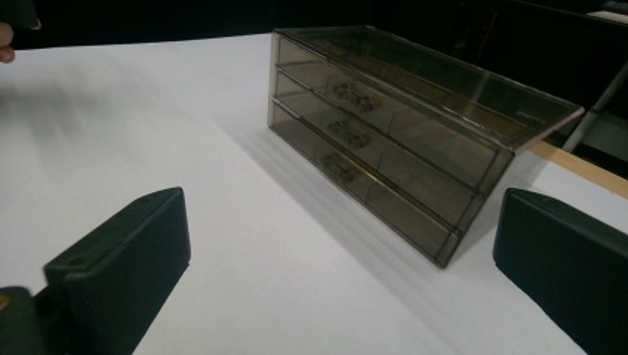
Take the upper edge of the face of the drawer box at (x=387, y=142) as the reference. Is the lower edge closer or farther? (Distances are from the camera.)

farther

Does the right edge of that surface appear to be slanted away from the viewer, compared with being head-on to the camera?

no

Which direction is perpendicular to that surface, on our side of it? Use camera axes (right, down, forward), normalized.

(-0.77, 0.28, -0.58)

